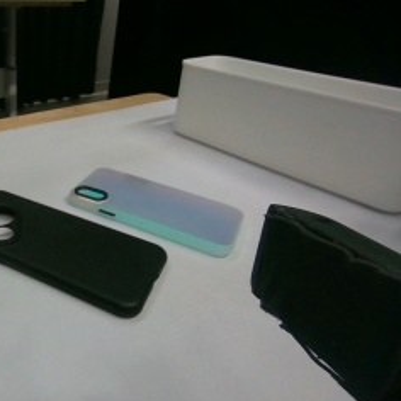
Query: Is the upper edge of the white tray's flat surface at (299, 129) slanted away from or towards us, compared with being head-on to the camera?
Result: Towards us.
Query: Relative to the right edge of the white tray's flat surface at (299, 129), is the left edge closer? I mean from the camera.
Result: No.
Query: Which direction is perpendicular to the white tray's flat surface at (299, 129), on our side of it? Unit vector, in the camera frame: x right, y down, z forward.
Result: (-0.55, 0.34, -0.76)
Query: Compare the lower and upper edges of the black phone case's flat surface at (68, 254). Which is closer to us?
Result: The lower edge.
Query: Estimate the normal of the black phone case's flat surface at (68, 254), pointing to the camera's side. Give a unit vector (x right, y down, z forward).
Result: (0.25, -0.85, -0.46)
